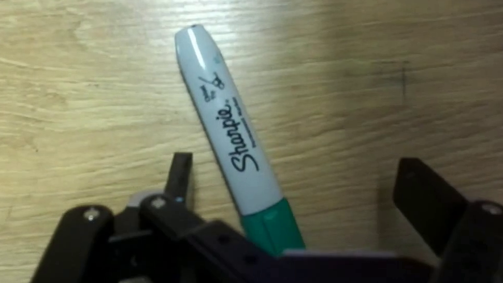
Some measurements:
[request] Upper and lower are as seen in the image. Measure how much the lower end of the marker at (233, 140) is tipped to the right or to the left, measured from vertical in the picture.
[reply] 22° right
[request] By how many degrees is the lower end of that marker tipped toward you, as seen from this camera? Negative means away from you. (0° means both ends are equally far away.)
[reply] -2
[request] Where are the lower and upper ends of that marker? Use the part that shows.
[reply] (280, 257) and (187, 27)
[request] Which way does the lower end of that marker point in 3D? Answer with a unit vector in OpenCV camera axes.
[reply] [0.37, 0.93, 0.04]
